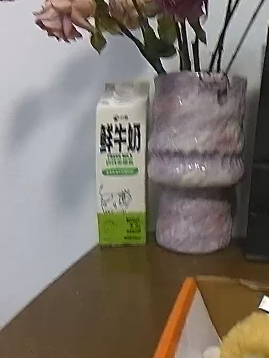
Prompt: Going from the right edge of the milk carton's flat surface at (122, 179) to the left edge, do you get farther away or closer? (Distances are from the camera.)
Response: farther away

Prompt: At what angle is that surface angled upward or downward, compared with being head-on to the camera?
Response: down by 9 degrees

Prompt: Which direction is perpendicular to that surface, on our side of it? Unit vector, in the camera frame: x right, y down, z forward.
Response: (-0.13, 0.15, -0.98)

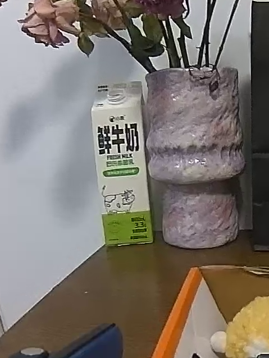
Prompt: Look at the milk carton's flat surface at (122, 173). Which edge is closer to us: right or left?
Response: right

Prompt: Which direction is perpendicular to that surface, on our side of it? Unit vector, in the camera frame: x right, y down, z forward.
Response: (-0.14, 0.15, -0.98)

